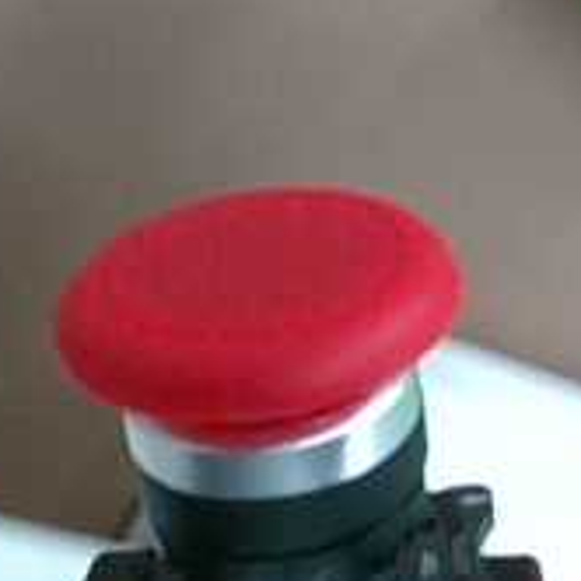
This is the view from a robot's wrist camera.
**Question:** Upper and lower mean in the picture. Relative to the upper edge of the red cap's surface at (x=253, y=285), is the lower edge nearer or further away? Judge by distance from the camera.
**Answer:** Nearer

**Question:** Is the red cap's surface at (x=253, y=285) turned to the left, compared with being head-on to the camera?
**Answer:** Yes

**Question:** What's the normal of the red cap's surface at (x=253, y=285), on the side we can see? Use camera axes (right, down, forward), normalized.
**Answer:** x=-0.10, y=-0.84, z=-0.54

